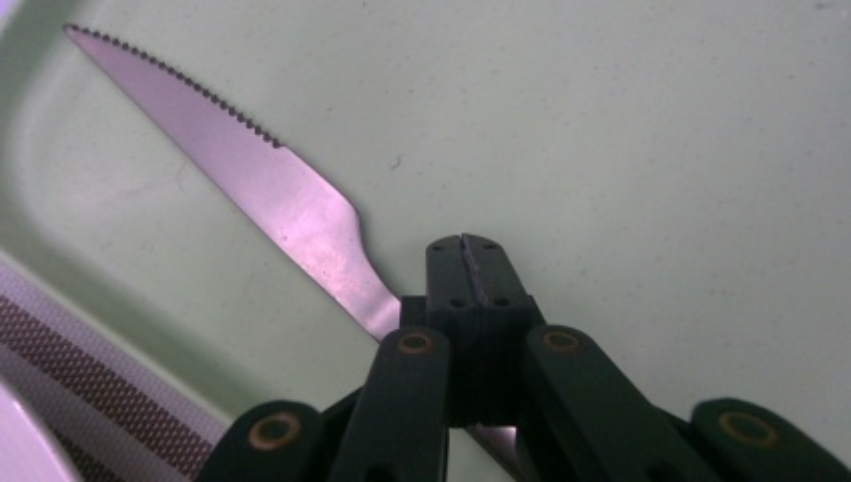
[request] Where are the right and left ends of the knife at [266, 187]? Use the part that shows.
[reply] [403, 318] and [83, 13]
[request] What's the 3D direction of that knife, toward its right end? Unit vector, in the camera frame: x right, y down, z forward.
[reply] (0.73, 0.67, -0.10)
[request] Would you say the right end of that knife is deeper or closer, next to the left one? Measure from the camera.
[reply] closer
